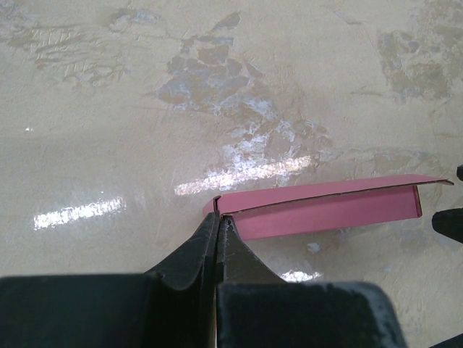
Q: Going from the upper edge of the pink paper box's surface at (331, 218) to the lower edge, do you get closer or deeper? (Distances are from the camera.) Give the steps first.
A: Normal (right, down, forward): (0.20, 0.16, -0.97)
Result: deeper
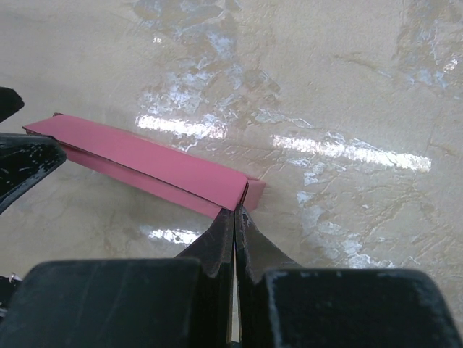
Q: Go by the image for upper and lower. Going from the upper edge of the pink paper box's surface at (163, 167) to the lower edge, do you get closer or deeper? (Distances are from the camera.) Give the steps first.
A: Normal (right, down, forward): (0.04, -0.67, -0.74)
Result: closer
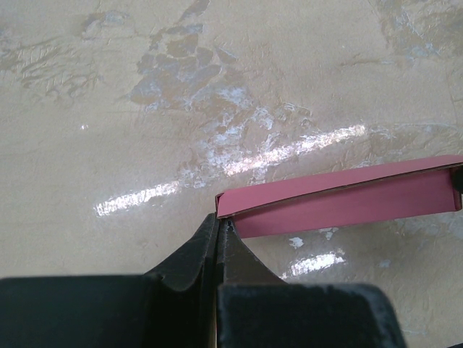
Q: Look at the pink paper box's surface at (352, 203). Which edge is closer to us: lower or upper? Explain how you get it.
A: Normal (right, down, forward): (0.01, 0.17, -0.99)
Result: the upper edge
